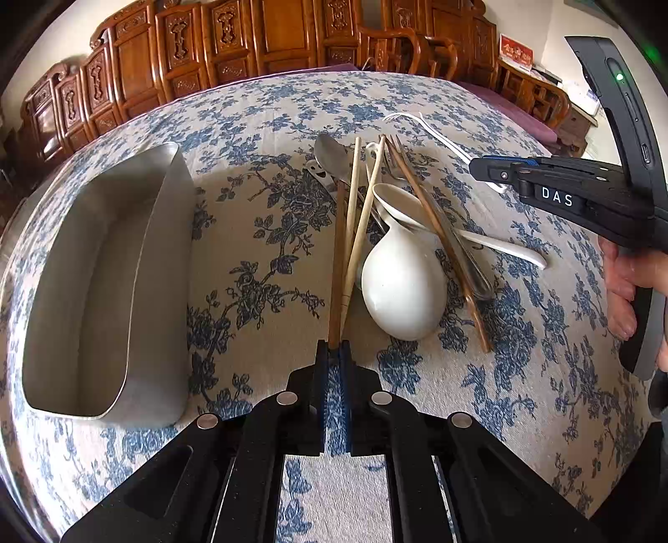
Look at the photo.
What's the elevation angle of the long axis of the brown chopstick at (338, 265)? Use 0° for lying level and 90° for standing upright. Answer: 1 degree
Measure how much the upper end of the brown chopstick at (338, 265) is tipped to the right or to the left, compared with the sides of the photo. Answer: 3 degrees right
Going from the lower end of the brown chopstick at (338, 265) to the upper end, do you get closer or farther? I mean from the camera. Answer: Farther
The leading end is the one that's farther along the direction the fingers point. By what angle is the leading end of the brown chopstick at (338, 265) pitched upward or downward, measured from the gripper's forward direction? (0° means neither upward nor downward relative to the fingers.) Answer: 43 degrees up
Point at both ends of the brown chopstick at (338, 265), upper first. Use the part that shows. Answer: (342, 181) and (333, 349)
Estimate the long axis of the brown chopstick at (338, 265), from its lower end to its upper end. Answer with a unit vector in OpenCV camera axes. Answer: [0.05, -0.82, 0.56]
